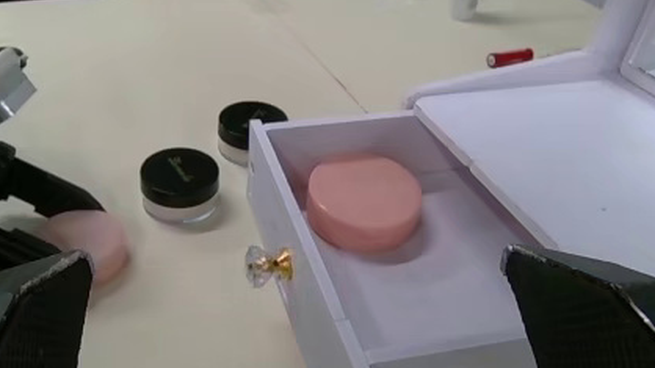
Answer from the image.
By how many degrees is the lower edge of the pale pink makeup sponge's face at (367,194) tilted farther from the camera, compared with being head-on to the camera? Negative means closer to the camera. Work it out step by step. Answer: Normal (right, down, forward): [0.13, -0.73, -0.67]
Result: -47
